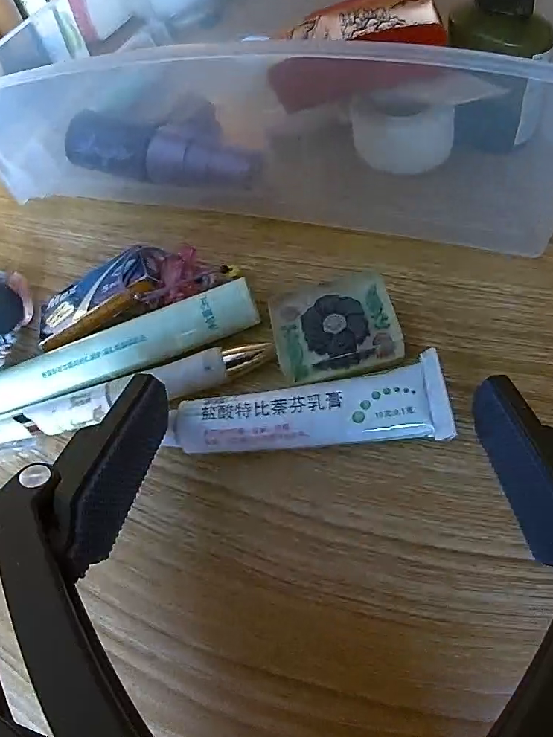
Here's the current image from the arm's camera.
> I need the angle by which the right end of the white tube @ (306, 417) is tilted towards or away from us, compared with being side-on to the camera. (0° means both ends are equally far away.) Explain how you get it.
Ends: right (449, 394); left (161, 430)
Axis, left to right (right, down, forward): (0.98, -0.13, -0.15)
Result: towards by 6 degrees
